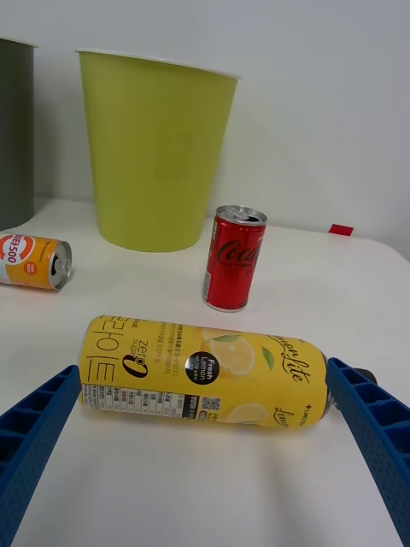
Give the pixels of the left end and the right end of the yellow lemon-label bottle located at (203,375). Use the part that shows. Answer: (79,360) and (330,389)
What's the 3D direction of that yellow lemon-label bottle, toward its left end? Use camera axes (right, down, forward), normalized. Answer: [-0.99, -0.13, -0.05]
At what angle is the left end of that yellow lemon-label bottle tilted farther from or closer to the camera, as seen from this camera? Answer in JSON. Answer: {"direction": "closer", "degrees": 6}
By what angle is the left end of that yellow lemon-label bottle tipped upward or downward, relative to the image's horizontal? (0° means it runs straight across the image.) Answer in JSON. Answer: {"direction": "up", "degrees": 7}
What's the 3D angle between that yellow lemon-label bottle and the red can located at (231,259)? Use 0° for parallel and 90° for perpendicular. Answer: 90 degrees
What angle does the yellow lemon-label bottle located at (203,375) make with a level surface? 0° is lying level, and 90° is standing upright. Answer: 0 degrees
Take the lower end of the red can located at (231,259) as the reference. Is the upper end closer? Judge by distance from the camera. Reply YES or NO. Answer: YES
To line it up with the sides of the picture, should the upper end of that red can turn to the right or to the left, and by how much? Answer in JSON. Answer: {"turn": "left", "degrees": 11}
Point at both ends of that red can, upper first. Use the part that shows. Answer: (242,206) and (221,310)
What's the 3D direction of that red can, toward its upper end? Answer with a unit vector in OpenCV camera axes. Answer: [0.14, -0.86, -0.49]
